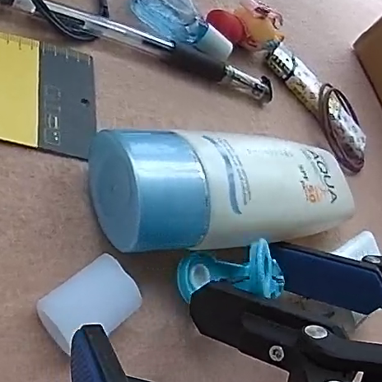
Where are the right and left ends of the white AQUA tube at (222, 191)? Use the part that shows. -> (354, 196) and (88, 187)
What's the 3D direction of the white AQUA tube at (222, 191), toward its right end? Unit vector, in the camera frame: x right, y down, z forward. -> x=0.76, y=0.02, z=0.65
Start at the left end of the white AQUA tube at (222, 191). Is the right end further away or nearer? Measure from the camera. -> Further away
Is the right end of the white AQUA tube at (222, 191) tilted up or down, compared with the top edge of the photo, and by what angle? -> 2 degrees down
